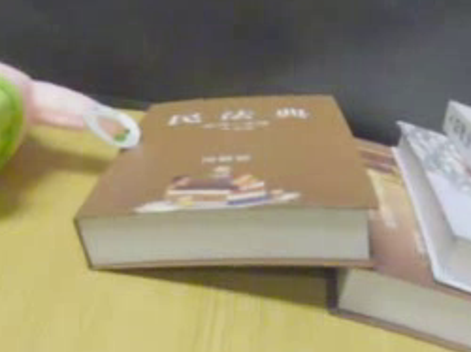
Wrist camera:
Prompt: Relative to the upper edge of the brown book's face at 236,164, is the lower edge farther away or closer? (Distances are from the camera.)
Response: closer

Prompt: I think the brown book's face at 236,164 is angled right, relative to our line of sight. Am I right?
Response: no

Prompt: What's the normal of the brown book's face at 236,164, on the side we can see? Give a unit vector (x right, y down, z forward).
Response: [-0.13, -0.92, -0.38]

